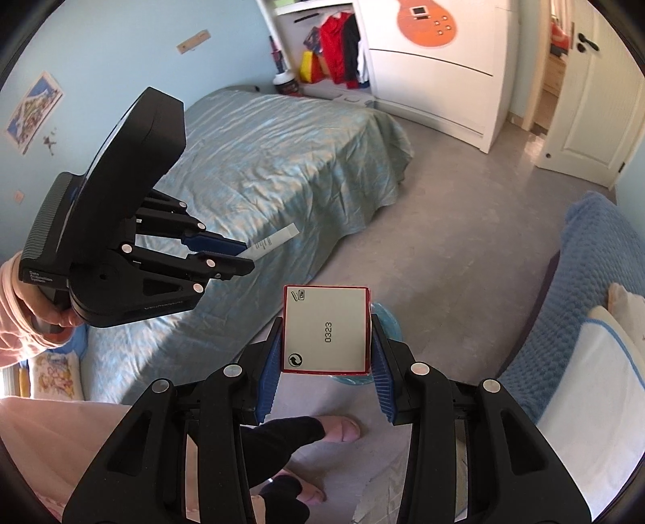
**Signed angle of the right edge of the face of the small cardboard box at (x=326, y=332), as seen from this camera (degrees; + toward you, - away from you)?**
0

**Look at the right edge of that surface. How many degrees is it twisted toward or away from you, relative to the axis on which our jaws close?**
Toward me by 1 deg.

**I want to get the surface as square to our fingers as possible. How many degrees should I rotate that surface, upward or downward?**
Turn it downward by 27 deg.

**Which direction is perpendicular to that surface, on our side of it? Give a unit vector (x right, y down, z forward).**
(-0.02, -0.22, -0.97)

